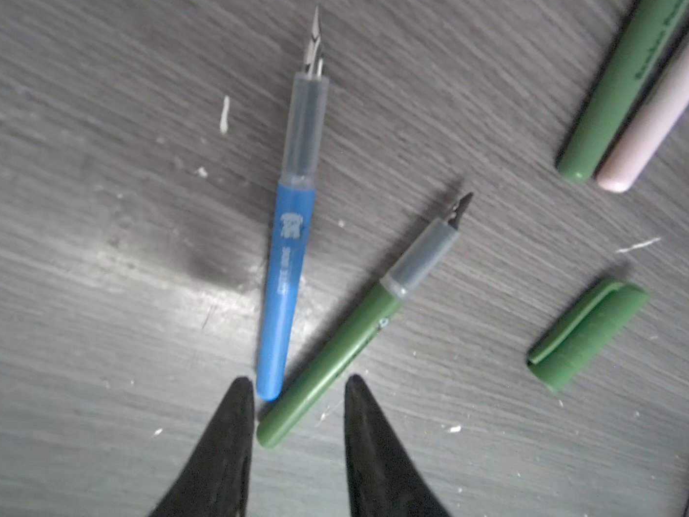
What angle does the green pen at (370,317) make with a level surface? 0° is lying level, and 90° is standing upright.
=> 1°
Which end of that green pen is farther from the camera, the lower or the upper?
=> lower
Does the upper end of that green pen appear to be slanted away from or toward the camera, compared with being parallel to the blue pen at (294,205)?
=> away
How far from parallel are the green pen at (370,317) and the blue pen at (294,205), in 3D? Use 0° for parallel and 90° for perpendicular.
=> 31°
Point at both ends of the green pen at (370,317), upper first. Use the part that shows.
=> (475,196) and (260,444)
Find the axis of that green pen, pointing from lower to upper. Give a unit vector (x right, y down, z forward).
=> [0.65, -0.74, -0.17]
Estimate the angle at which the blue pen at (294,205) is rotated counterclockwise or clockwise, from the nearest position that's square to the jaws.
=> 8° clockwise
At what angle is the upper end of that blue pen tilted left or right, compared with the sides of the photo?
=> 8° right
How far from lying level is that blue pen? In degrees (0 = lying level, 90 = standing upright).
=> 1°
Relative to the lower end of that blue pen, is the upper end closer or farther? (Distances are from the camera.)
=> closer
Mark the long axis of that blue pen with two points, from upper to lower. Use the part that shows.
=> (321,7) and (268,400)
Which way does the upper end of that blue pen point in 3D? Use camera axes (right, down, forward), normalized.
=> [0.19, -0.90, -0.39]
